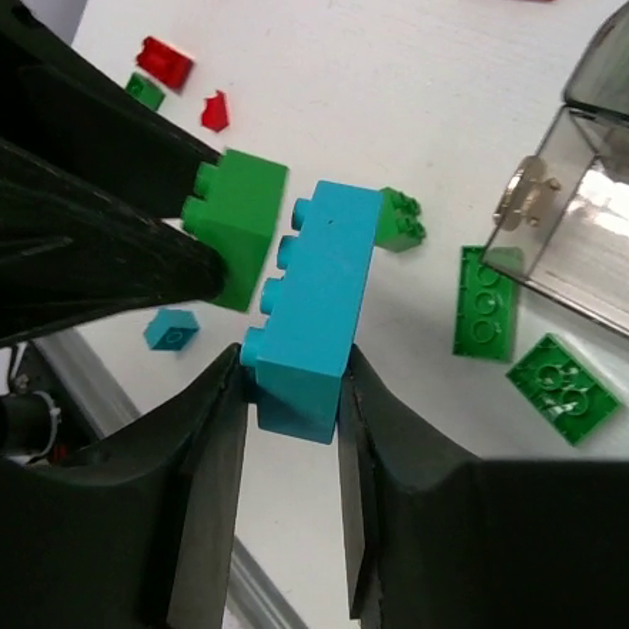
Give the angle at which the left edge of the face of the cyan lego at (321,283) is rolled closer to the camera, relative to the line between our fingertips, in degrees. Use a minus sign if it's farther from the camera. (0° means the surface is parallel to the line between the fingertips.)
2
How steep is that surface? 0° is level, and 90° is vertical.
51°
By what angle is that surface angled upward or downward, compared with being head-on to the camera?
up by 42°
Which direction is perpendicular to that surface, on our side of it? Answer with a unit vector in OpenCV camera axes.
[0.04, -0.62, -0.78]
